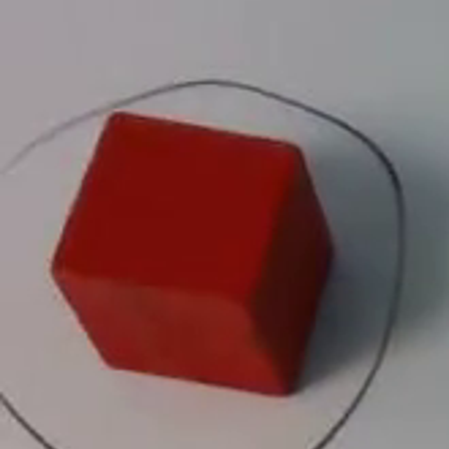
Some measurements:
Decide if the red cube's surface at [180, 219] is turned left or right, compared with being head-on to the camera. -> left
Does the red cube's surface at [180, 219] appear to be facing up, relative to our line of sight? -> yes
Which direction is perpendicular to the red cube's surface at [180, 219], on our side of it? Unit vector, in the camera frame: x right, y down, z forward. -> (-0.18, -0.48, -0.86)
